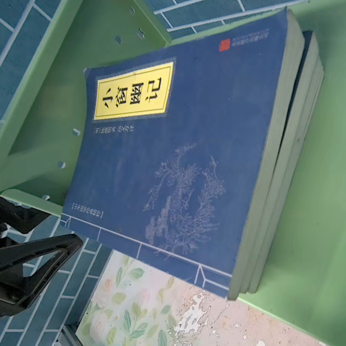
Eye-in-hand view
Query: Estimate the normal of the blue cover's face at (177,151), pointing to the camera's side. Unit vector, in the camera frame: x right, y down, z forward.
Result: x=-0.72, y=-0.31, z=-0.62
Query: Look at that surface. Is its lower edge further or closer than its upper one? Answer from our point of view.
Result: closer
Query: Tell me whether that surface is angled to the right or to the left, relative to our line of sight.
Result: left
